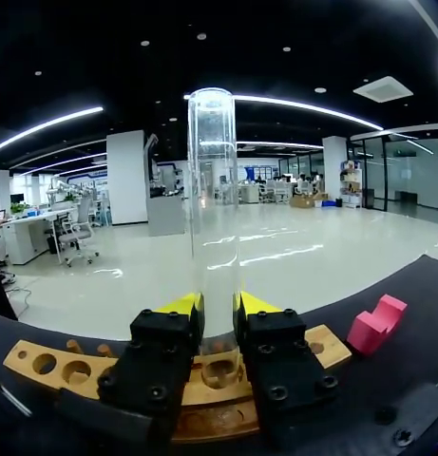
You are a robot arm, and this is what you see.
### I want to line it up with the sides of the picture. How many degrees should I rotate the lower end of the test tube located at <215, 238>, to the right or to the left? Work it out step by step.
Ends: lower <222, 387>; upper <211, 88>
Result: turn it 2° left

